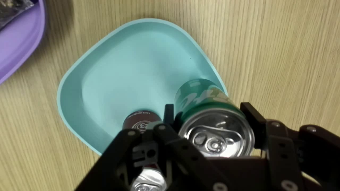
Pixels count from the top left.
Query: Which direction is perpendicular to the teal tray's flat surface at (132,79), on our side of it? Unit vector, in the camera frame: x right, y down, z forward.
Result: x=0.13, y=0.41, z=-0.90
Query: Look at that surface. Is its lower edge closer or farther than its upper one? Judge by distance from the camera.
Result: Farther.
